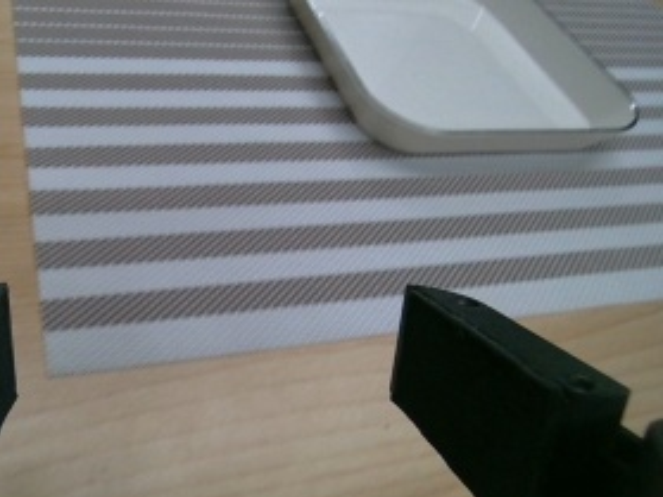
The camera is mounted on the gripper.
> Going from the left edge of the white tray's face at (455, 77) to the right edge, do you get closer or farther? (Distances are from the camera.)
farther
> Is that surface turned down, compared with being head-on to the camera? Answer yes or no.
no
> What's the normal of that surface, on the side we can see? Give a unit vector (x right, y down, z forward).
[0.41, -0.58, -0.70]
